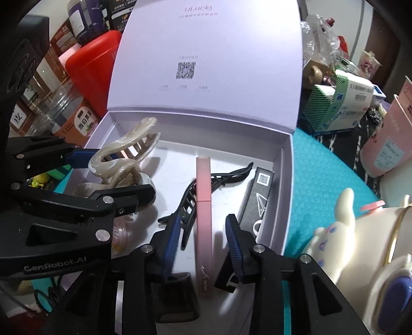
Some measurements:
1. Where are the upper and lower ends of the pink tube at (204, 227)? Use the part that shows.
(202, 156) and (205, 296)
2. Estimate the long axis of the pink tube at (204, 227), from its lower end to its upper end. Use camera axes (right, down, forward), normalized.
x=-0.02, y=-0.94, z=0.33
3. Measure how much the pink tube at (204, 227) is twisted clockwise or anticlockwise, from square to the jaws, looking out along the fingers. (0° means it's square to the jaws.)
anticlockwise by 1 degree
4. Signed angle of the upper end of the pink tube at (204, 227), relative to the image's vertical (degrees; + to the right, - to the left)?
-1
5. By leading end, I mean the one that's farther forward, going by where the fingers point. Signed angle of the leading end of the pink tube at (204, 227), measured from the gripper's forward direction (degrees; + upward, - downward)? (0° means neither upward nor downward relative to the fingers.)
59
